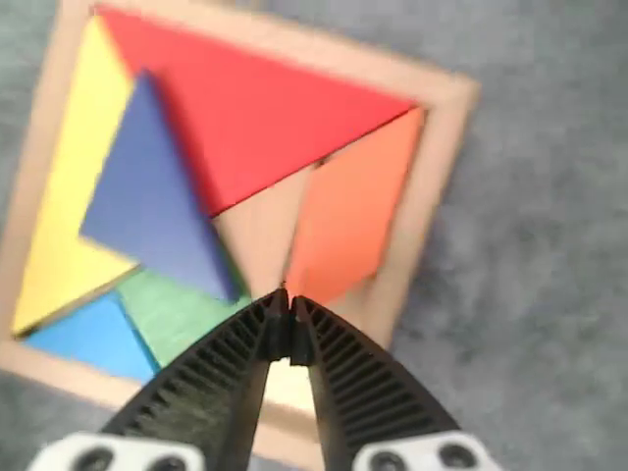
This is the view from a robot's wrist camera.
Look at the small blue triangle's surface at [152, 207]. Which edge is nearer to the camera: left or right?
the right edge
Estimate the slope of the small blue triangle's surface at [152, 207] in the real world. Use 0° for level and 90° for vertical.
7 degrees
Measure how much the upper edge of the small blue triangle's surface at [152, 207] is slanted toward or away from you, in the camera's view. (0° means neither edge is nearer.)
3 degrees toward me
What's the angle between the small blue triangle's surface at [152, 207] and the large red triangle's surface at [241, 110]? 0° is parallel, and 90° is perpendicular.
4 degrees
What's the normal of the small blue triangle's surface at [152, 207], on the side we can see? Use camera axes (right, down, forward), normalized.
(-0.13, 0.10, -0.99)
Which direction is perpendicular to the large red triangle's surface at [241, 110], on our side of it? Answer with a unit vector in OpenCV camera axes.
(-0.07, 0.08, -0.99)
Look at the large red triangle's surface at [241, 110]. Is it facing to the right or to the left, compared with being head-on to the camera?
to the left
